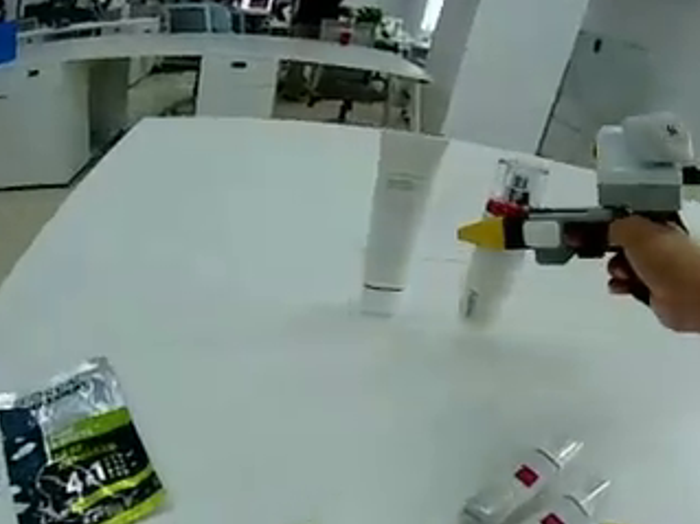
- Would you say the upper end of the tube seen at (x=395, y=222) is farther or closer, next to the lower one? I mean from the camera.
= Closer.
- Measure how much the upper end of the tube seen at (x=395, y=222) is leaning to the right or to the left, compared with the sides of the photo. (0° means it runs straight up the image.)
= Right by 12 degrees.
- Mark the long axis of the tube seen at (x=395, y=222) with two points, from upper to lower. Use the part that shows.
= (x=415, y=131) and (x=376, y=314)
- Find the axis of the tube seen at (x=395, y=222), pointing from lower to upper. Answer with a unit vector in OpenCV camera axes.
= x=0.13, y=-0.86, z=-0.49
